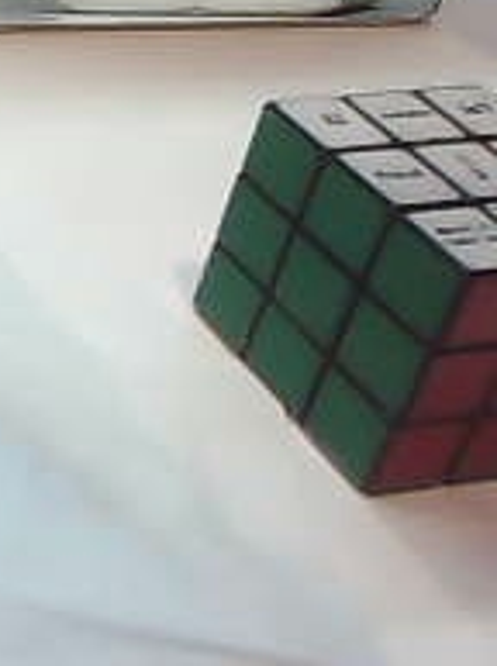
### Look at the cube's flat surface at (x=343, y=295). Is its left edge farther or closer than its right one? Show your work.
Normal (right, down, forward): (-0.77, 0.14, -0.62)
Result: Farther

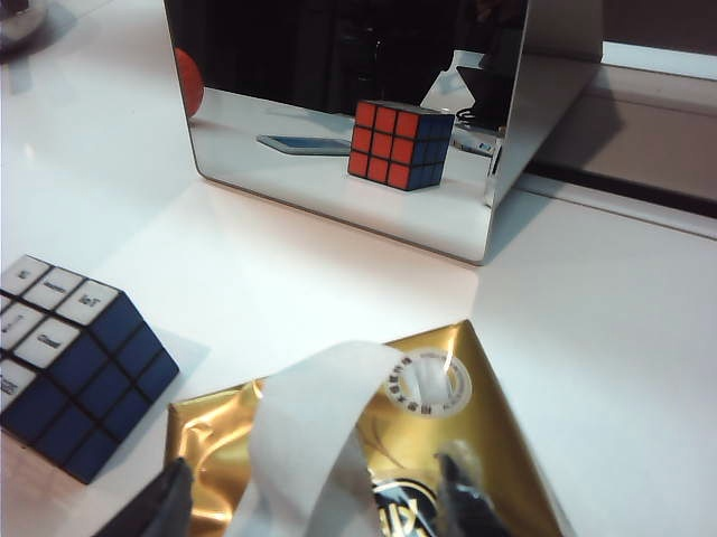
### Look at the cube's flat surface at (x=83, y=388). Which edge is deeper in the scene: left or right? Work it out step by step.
Normal (right, down, forward): (0.89, 0.25, -0.39)
Result: Right

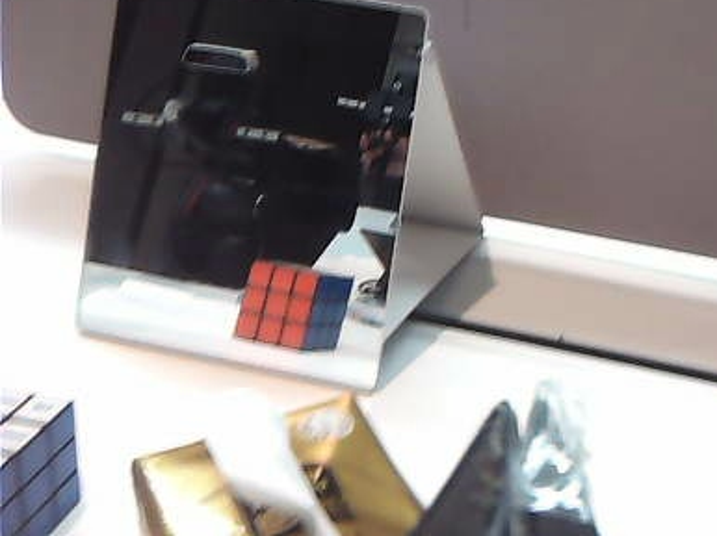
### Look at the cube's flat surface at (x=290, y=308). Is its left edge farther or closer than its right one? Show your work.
Normal (right, down, forward): (-0.40, 0.19, -0.90)
Result: Farther

